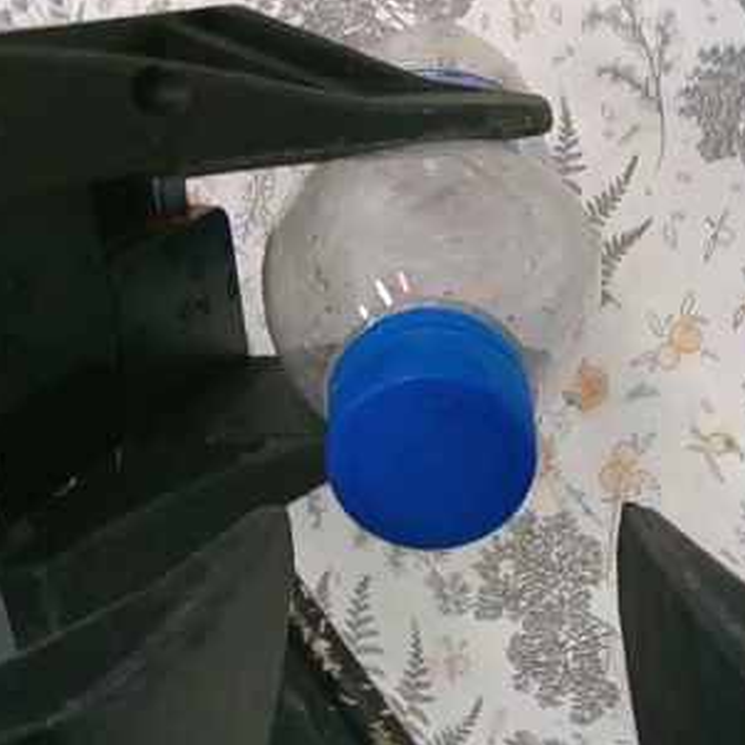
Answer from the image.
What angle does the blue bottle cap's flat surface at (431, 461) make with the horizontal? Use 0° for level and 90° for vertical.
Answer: 40°
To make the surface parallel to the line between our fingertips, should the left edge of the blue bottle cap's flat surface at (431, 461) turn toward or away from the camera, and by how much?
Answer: turn it away from the camera by 1°
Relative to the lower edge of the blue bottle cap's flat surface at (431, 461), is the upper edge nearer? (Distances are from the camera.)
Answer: yep
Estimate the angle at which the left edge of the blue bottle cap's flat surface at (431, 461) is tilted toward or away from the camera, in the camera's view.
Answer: away from the camera by 1°
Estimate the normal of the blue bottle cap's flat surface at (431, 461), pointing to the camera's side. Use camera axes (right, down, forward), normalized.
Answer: (-0.06, 0.42, -0.91)
